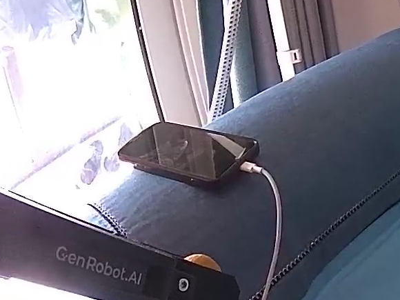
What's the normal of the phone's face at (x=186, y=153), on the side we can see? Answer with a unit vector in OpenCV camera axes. x=-0.24, y=-0.85, z=-0.48
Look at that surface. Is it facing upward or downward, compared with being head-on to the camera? upward
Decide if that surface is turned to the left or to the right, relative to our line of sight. to the left
